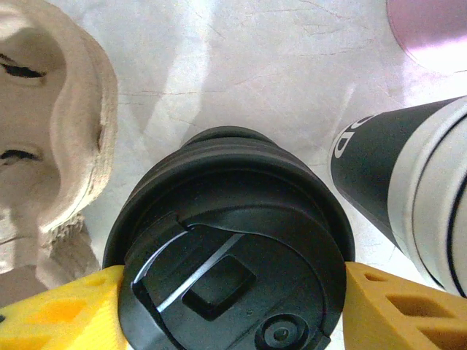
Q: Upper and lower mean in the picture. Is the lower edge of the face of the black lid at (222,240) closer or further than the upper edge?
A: Further
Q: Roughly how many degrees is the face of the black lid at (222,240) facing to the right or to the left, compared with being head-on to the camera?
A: 3° to the right
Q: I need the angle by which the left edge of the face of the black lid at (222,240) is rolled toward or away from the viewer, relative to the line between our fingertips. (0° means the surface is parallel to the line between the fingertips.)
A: 5° toward the viewer
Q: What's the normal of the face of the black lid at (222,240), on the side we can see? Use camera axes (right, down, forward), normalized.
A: [0.09, 0.22, -0.97]
